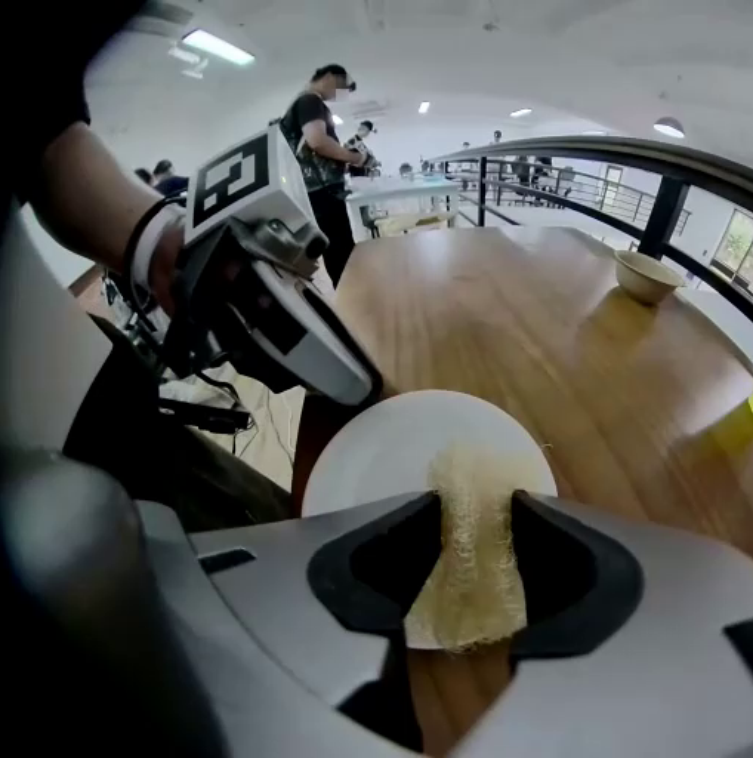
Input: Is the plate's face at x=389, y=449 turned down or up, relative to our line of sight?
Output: up
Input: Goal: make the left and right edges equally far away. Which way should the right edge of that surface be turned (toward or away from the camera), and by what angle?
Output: turn it away from the camera by 16°
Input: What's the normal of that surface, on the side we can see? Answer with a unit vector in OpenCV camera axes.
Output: [-0.29, -0.58, -0.76]
